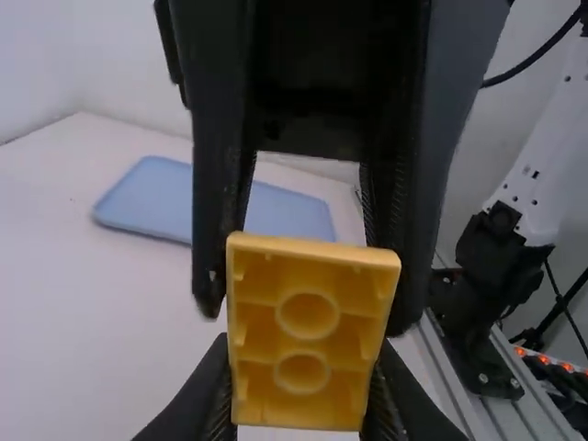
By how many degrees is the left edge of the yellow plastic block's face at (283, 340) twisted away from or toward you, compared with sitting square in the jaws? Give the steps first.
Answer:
Normal (right, down, forward): [0.03, 0.43, -0.90]
Line between the fingertips: [1.00, -0.01, -0.03]
Result: 3° toward.
